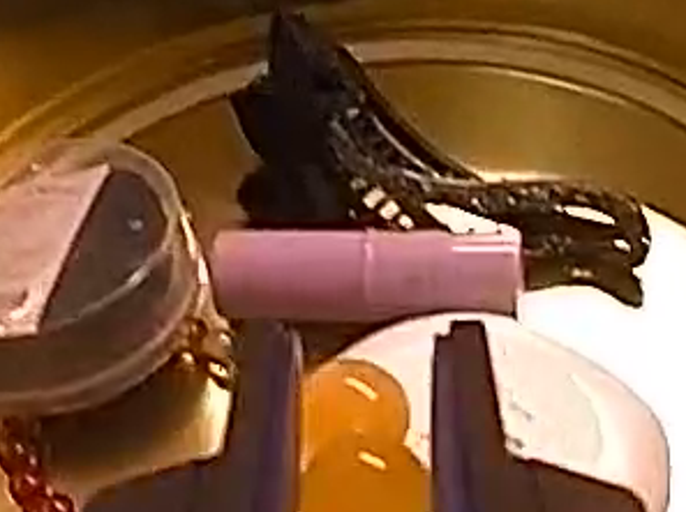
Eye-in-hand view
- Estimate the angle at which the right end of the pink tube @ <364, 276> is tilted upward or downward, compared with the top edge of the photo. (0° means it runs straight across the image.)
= Up by 3°.
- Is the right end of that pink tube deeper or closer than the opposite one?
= Closer.
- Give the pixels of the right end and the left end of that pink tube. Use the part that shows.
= <521, 267> and <207, 282>
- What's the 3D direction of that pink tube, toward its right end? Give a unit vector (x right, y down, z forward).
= x=0.97, y=-0.05, z=-0.22
